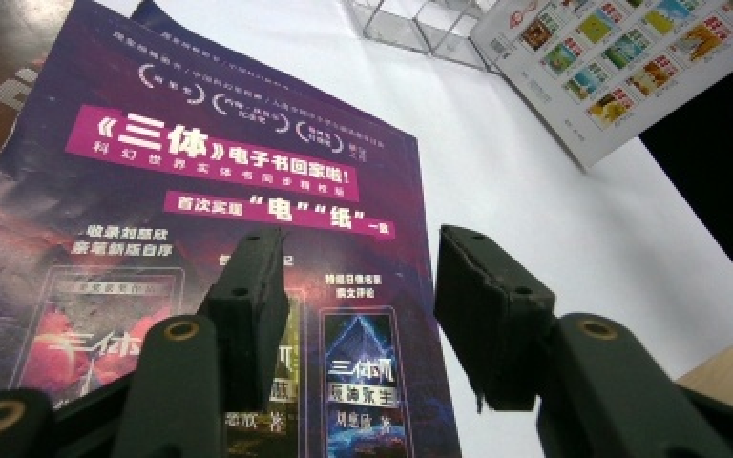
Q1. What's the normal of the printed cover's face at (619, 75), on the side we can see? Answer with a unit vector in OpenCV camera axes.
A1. [-0.57, 0.21, -0.79]

